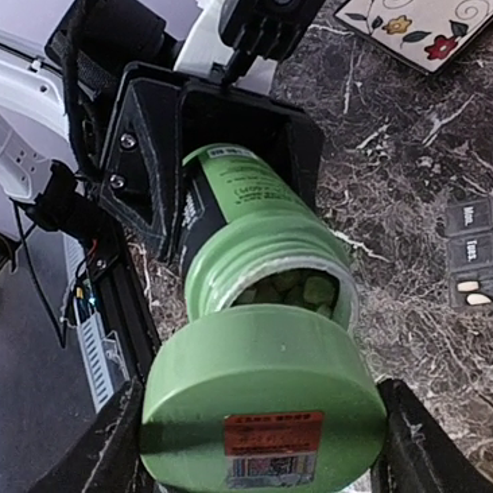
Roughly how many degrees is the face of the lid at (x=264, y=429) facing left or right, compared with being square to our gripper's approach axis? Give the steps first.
Normal (right, down, forward): (0.05, 0.40, -0.91)
Fingers: (0.03, -0.57, 0.82)
Result: Right by 5 degrees.
